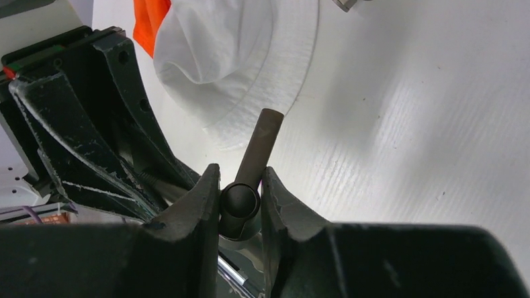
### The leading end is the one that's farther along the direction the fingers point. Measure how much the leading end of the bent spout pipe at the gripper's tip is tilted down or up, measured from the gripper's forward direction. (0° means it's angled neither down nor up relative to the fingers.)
up by 7°

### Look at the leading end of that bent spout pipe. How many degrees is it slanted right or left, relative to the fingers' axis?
right by 18°

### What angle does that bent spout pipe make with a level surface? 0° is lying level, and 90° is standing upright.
39°

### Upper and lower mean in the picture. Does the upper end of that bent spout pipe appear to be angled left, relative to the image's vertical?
no

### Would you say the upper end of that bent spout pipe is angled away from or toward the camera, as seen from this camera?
away

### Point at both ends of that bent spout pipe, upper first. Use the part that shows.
(272, 109) and (228, 239)

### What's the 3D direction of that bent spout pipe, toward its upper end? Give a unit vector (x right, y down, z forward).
(0.27, -0.83, 0.49)

